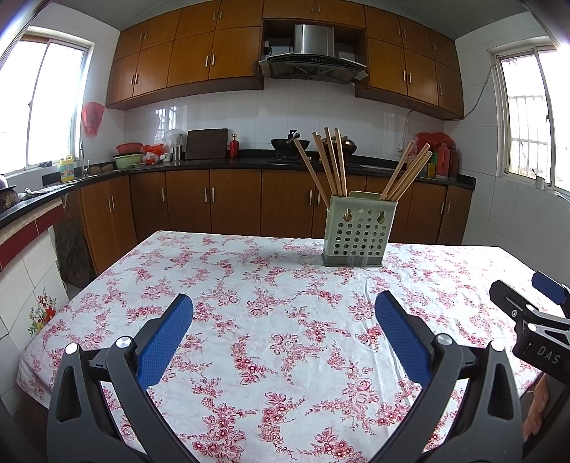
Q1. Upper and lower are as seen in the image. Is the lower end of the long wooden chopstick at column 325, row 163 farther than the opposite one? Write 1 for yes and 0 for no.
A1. 1

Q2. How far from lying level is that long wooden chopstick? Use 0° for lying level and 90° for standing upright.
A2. 59°.

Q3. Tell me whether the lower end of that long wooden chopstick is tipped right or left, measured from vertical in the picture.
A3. Right.

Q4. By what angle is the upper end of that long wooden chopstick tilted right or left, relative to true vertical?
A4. Left by 22°.

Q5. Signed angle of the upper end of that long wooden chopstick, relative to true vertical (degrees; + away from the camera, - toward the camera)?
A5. -24

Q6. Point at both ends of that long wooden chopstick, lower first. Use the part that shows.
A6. column 335, row 195 and column 315, row 131

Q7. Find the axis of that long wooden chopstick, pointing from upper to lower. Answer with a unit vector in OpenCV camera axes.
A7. x=0.36, y=0.71, z=0.60

